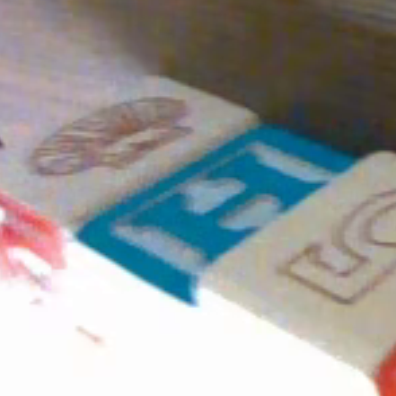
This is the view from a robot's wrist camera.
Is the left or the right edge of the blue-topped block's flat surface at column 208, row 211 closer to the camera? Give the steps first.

Normal (right, down, forward): (-0.33, -0.79, -0.51)
Result: The right edge.

